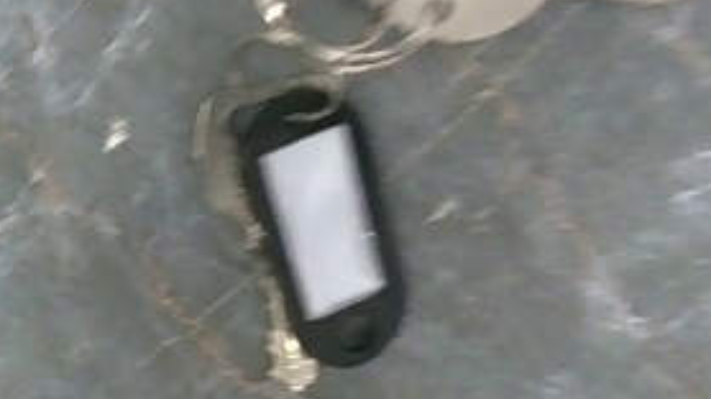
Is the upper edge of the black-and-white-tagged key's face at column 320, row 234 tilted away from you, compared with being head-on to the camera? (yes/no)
No
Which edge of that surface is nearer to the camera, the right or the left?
The left edge
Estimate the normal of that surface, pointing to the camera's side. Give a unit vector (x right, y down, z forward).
x=0.37, y=0.25, z=-0.89
